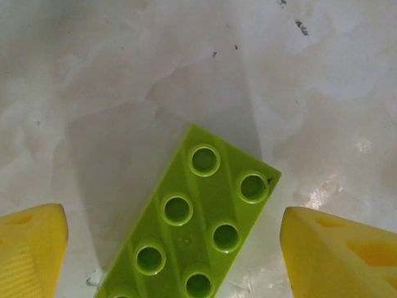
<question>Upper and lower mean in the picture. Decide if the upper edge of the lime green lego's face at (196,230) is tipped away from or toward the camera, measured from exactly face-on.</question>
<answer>toward</answer>
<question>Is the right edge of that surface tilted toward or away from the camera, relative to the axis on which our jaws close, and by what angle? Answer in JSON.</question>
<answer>{"direction": "away", "degrees": 2}</answer>
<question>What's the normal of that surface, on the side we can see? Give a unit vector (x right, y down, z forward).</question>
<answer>x=0.11, y=0.09, z=-0.99</answer>
